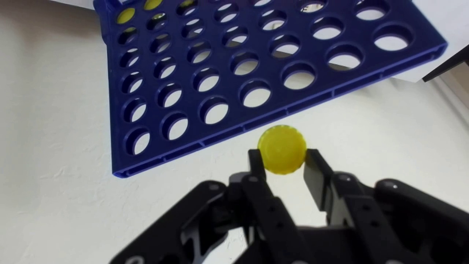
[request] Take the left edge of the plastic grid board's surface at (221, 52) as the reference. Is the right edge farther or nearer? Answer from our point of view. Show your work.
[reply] Normal (right, down, forward): (-0.32, -0.38, -0.87)
Result: Nearer.
